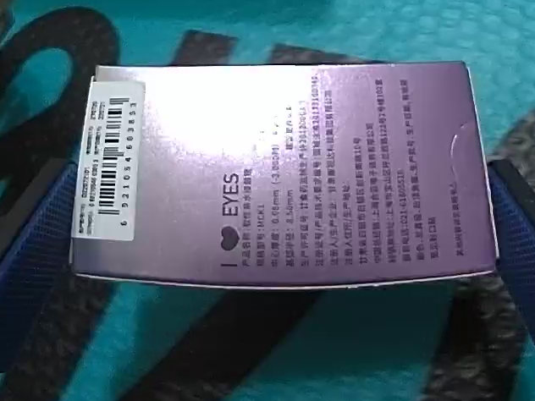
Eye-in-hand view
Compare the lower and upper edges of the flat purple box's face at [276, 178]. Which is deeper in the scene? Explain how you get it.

Normal (right, down, forward): [-0.06, -0.22, -0.97]
Result: The upper edge

